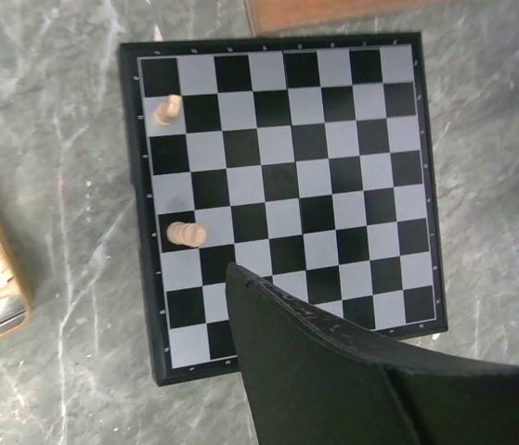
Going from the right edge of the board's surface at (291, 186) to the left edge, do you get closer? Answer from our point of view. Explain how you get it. Normal (right, down, forward): x=0.47, y=0.00, z=-0.88
Result: yep
